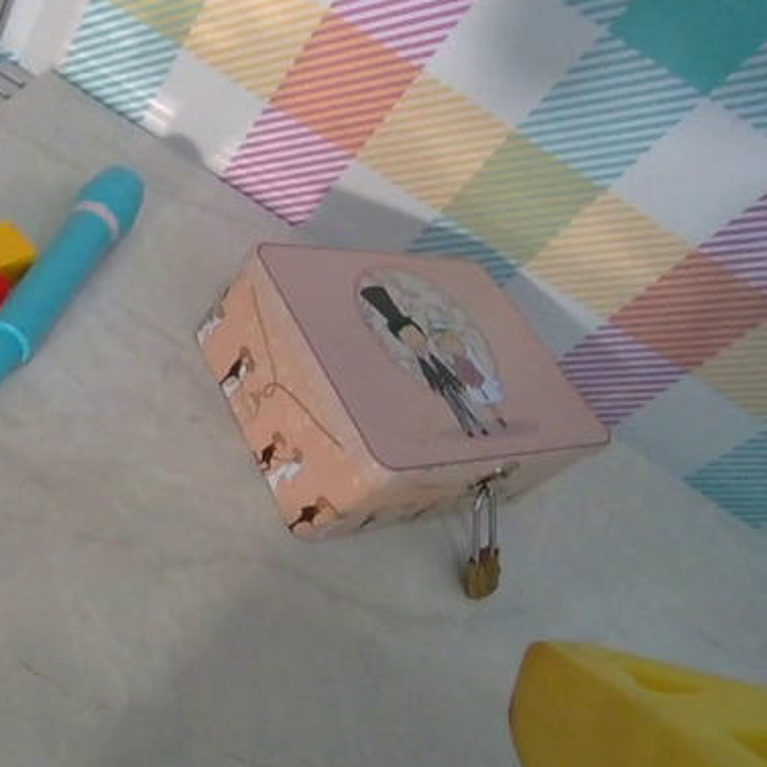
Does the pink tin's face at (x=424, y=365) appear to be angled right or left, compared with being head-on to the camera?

right

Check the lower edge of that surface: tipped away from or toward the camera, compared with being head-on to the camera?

toward

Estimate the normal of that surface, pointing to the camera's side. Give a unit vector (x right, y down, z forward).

[0.61, -0.59, -0.54]

